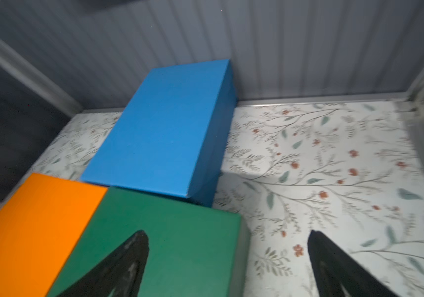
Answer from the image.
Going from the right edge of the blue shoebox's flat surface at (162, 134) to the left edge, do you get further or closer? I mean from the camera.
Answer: Further
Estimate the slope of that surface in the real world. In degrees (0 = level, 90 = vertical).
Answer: 0 degrees
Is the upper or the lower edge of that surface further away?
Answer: Upper
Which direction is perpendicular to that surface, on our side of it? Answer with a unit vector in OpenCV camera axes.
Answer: [-0.32, -0.54, -0.78]
